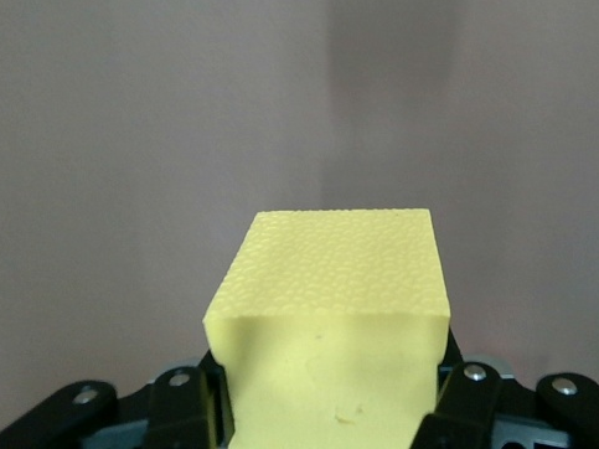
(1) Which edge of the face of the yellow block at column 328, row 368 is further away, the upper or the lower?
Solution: lower
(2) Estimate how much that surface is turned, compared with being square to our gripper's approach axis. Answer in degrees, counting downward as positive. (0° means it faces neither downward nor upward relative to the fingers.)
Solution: 8
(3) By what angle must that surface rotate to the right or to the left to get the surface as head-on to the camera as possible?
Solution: turn it 6° right
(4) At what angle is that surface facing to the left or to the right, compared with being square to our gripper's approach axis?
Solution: 1° left
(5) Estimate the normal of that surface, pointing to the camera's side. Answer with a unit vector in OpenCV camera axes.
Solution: x=-0.14, y=0.39, z=-0.91
